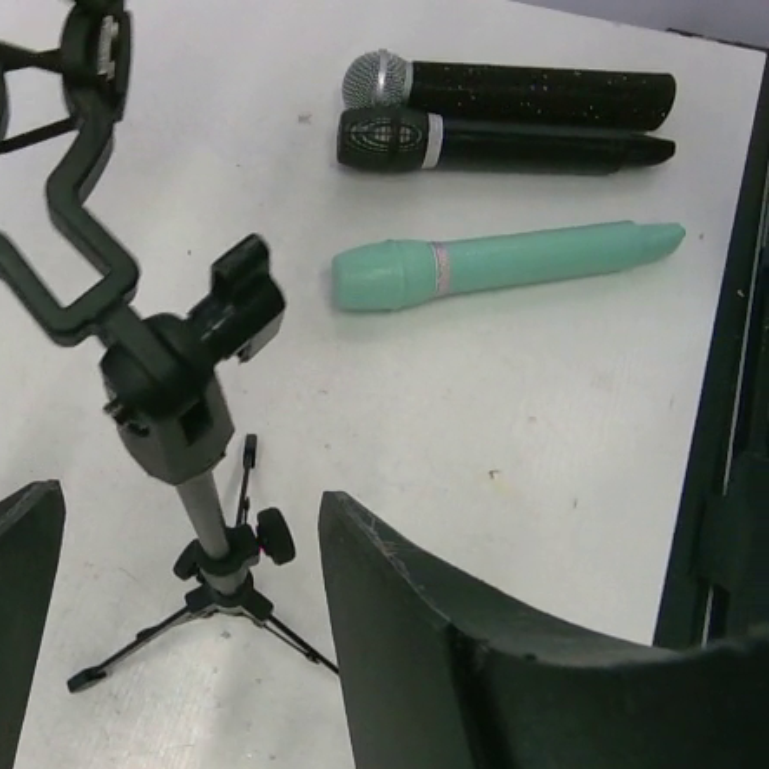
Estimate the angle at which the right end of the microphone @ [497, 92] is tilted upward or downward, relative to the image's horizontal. 5° down
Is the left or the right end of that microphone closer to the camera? left
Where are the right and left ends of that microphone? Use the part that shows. [671, 108] and [343, 78]
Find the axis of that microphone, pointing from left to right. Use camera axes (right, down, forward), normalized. [0.98, 0.12, 0.17]
